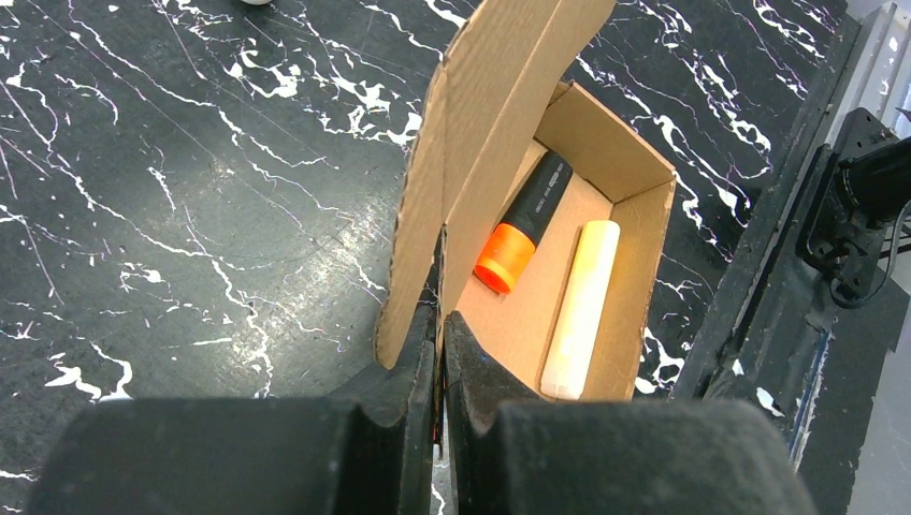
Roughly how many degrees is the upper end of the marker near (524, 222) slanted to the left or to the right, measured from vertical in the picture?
right by 29°
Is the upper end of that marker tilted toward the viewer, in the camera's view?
no
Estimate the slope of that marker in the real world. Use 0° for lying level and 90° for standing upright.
5°
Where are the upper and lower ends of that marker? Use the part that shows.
(560, 155) and (488, 287)
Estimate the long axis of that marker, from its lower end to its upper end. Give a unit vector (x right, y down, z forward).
(0.46, -0.74, 0.49)
